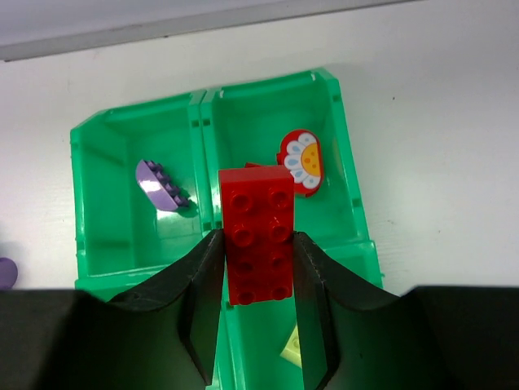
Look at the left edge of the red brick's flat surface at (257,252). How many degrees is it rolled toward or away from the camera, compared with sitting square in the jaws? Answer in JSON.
{"direction": "toward", "degrees": 4}
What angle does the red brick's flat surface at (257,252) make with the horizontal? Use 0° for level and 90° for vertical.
30 degrees
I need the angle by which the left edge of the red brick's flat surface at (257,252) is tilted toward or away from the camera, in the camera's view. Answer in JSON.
{"direction": "toward", "degrees": 3}
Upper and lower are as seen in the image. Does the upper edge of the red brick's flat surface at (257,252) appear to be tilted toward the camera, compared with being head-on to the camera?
yes
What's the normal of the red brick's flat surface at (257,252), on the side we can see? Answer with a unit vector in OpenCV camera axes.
x=0.05, y=0.35, z=-0.94
